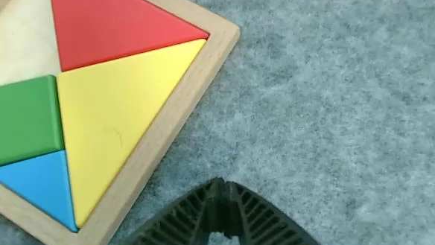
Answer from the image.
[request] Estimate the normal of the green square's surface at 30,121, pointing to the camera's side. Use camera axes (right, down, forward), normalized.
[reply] x=-0.11, y=-0.26, z=-0.96
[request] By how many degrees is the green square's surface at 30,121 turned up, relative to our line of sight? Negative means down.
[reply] 18
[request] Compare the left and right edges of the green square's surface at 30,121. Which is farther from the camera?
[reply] left
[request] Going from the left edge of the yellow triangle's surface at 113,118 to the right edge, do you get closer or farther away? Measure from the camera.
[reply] closer
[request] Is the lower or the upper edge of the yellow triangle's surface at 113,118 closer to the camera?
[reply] lower
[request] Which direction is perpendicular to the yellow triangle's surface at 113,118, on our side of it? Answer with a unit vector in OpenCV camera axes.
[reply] x=-0.10, y=-0.26, z=-0.96
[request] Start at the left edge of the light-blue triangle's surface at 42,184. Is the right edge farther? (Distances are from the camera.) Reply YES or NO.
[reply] NO
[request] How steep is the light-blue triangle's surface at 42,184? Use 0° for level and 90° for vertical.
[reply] 1 deg
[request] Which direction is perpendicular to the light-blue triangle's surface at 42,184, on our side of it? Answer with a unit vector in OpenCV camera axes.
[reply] x=-0.12, y=-0.24, z=-0.96
